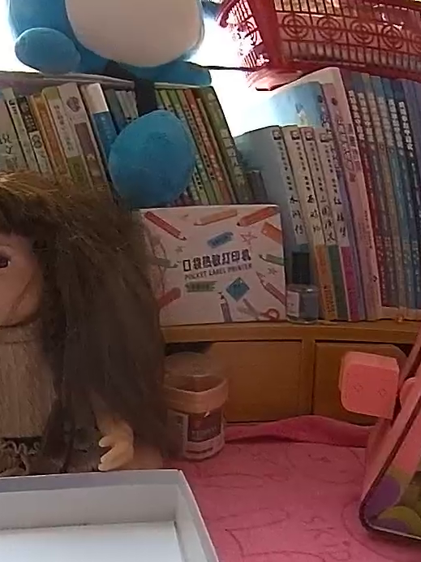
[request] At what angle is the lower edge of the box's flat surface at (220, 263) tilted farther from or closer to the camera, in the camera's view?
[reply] 3 degrees farther from the camera
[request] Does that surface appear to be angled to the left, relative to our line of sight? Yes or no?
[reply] No
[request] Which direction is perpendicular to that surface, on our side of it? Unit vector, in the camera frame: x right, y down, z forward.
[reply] [0.26, 0.07, -0.96]
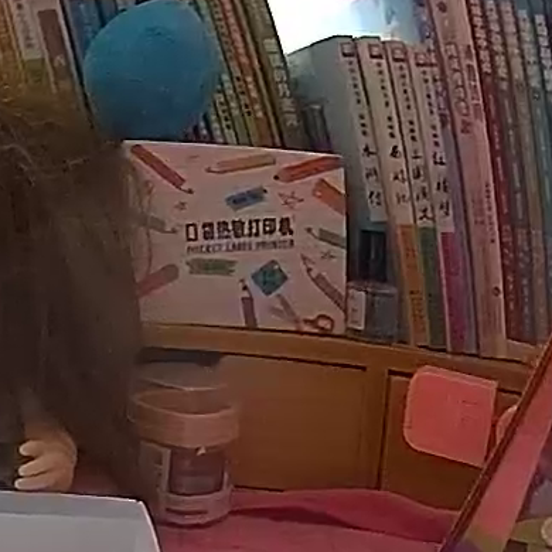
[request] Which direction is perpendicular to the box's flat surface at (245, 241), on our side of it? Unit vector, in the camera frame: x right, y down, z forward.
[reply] [0.23, 0.01, -0.97]
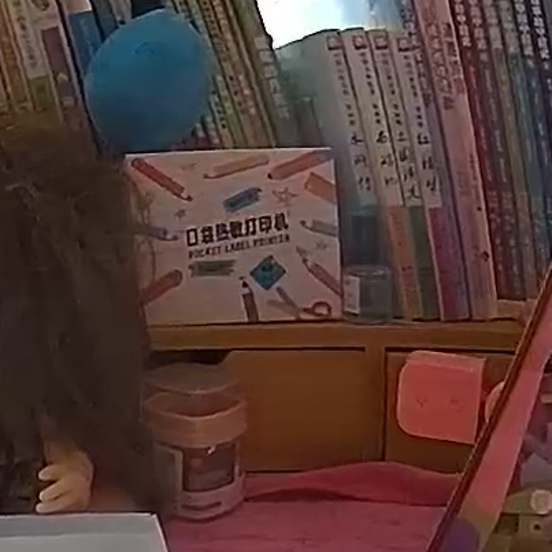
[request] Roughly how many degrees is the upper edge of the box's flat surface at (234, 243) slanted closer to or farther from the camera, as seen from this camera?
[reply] 1 degree closer to the camera
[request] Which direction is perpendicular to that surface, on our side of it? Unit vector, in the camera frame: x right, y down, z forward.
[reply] [0.22, 0.05, -0.97]
